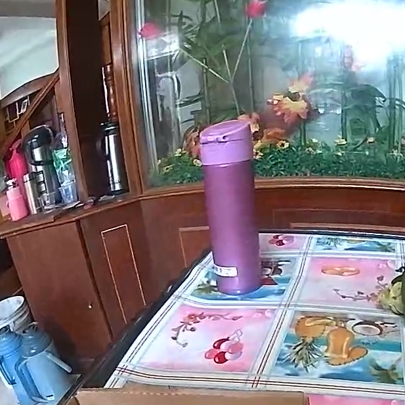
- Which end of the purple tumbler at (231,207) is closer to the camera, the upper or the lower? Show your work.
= Ends: upper (224,121); lower (240,294)
Axis, lower to upper (right, down, forward): (-0.14, -0.97, -0.20)
Result: the upper end
